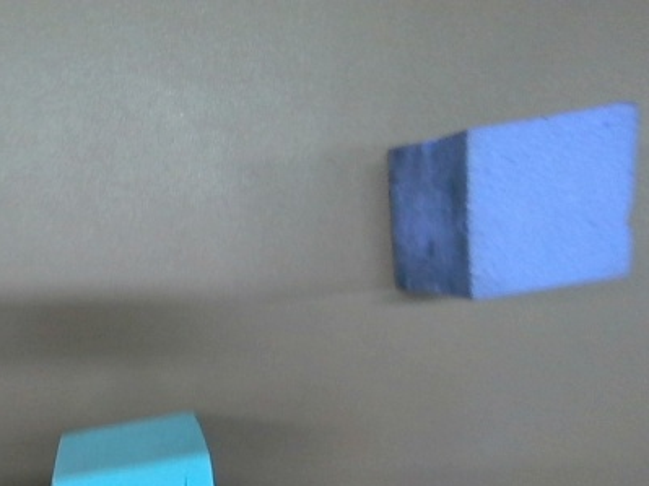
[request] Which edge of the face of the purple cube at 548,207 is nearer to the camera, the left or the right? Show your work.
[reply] Normal (right, down, forward): x=0.31, y=0.03, z=-0.95
Result: The left edge
